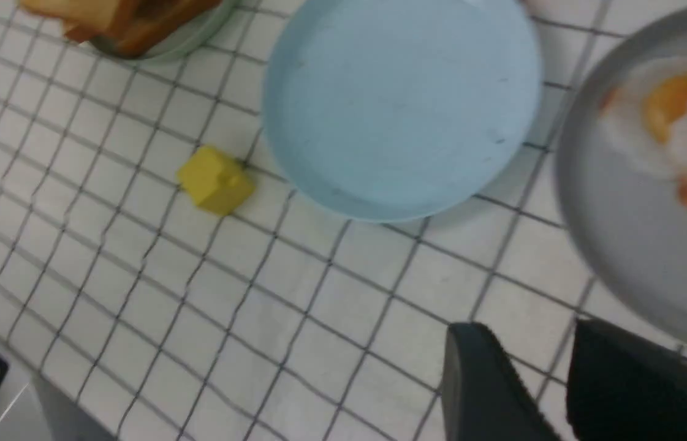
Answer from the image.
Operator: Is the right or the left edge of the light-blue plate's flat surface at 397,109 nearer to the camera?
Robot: The right edge
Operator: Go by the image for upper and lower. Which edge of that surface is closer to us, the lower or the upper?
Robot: The lower edge
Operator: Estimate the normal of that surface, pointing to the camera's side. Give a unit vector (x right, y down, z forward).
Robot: [-0.35, -0.21, -0.91]
